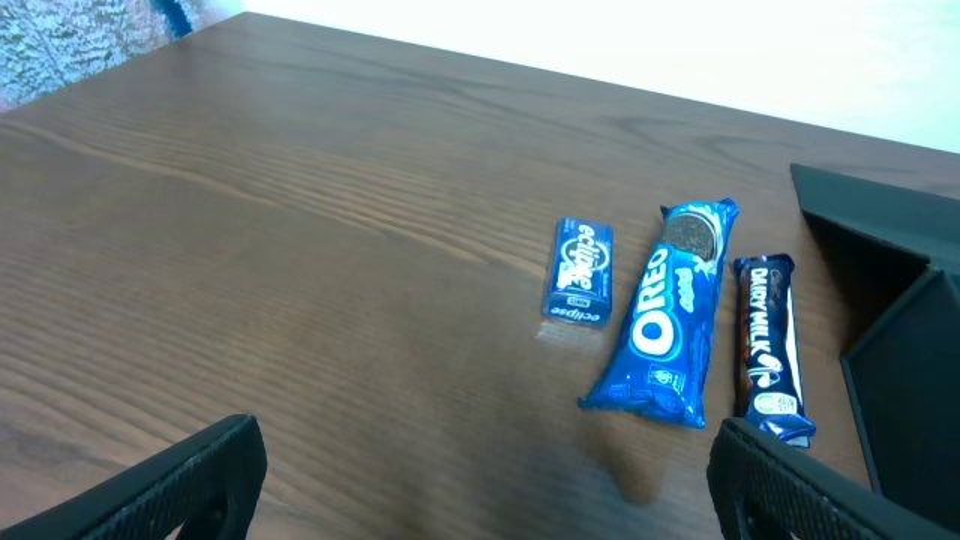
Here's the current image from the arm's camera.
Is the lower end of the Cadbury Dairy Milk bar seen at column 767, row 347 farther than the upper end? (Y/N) N
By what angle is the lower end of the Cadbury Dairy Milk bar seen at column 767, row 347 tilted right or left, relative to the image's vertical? 4° right
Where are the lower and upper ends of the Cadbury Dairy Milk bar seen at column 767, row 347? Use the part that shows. column 774, row 443 and column 760, row 256
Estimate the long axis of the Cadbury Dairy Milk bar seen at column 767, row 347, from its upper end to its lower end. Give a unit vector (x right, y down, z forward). [-0.34, 0.66, -0.67]
